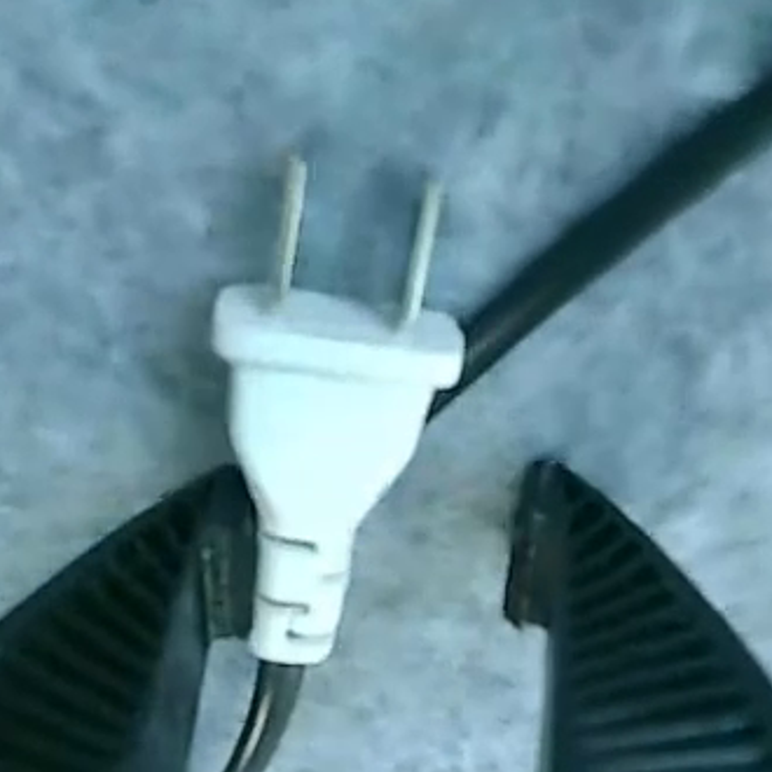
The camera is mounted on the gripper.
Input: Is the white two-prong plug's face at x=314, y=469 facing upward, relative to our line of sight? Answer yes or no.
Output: No
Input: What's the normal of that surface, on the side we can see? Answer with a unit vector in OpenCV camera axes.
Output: x=-0.05, y=0.49, z=-0.87
